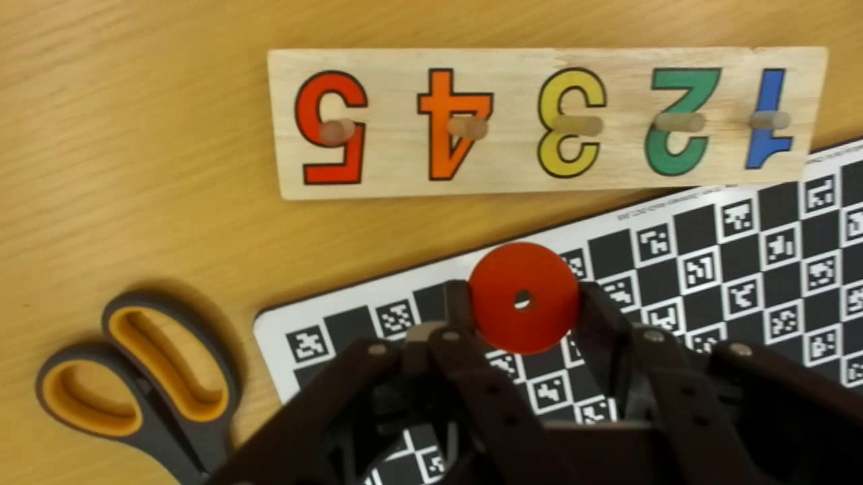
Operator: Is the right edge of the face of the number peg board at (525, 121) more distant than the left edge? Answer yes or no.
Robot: yes
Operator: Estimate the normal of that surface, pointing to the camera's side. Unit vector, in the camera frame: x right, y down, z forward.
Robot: (0.11, 0.28, -0.95)
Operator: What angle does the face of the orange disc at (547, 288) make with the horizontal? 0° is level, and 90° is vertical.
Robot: 12 degrees
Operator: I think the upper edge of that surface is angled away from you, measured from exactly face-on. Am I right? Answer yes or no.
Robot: no
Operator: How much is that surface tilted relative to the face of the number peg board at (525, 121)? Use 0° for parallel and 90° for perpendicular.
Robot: 10 degrees
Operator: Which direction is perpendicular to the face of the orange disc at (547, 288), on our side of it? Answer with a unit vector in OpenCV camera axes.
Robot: (0.00, 0.13, -0.99)
